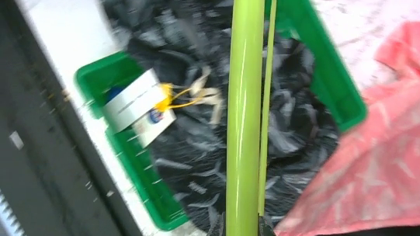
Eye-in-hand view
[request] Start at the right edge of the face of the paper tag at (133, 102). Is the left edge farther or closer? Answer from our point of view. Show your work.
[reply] Normal (right, down, forward): x=-0.44, y=0.08, z=-0.89
Result: Farther
